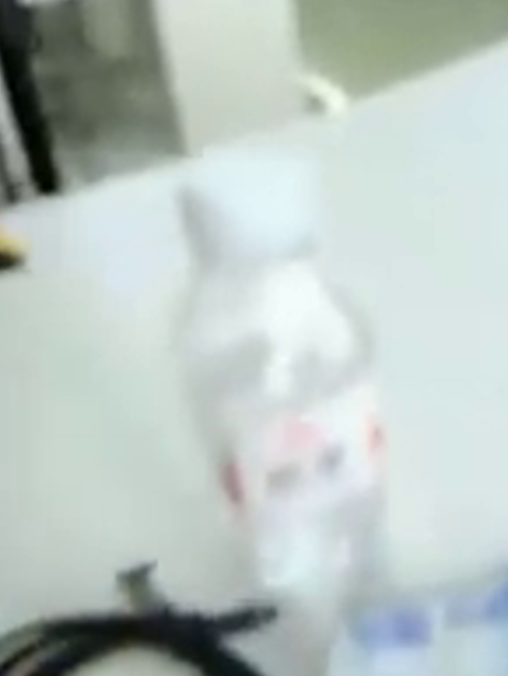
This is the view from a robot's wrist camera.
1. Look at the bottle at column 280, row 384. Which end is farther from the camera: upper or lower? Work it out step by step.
Ends: upper column 230, row 159; lower column 329, row 603
Axis, lower to upper (right, down, forward): x=-0.19, y=-0.83, z=-0.52
Result: lower
